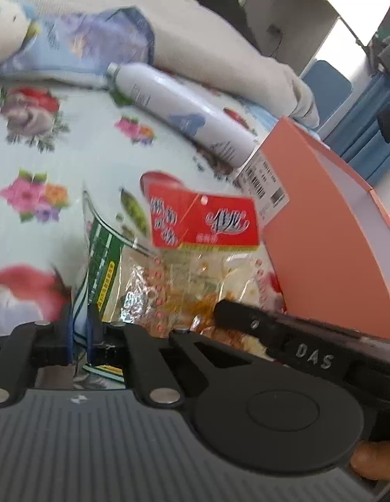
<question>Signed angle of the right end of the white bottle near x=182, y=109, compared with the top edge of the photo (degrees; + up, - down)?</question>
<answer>-34</answer>
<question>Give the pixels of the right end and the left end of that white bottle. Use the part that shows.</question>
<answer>x=249, y=159 and x=110, y=66</answer>
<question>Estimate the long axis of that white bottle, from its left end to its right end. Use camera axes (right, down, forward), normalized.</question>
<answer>(0.78, 0.58, 0.26)</answer>
